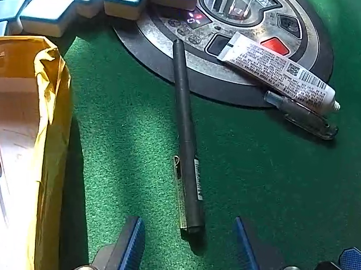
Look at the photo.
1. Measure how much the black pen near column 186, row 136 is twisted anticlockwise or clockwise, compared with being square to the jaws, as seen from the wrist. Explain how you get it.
Ends: upper column 177, row 39; lower column 195, row 232
Axis, lower to upper (right, down, forward): [-0.08, -0.90, 0.43]
Fingers: [0.02, -0.20, 0.98]
Result: anticlockwise by 6 degrees
